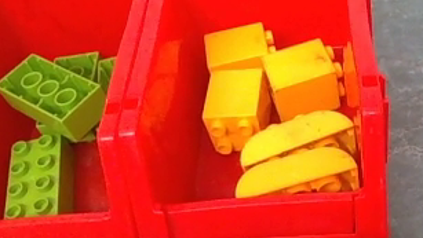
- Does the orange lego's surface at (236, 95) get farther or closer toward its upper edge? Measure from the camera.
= Farther.
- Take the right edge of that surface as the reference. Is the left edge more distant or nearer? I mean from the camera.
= More distant.
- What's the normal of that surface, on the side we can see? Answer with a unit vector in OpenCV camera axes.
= (-0.26, -0.65, -0.71)
